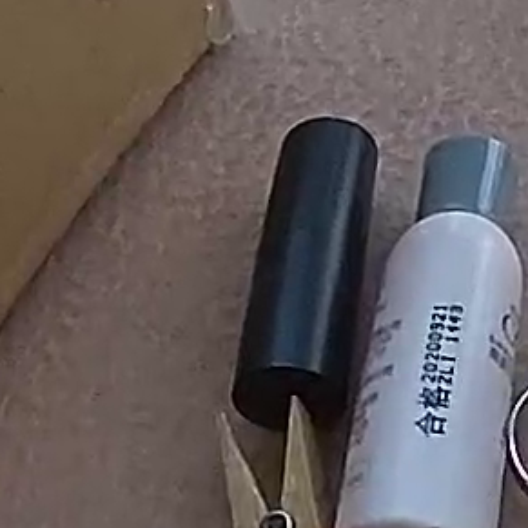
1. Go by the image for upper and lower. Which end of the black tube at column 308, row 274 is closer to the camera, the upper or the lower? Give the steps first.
Ends: lower column 287, row 431; upper column 334, row 118
Axis, upper to lower (right, down, forward): (-0.12, 0.76, -0.64)
Result: lower
